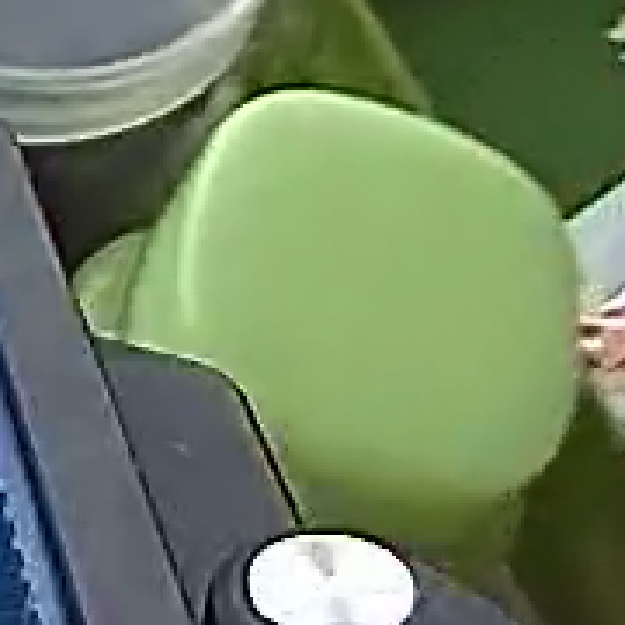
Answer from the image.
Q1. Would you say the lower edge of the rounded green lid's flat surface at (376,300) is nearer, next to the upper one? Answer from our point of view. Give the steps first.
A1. Normal (right, down, forward): [0.40, -0.46, -0.80]
Result: Yes.

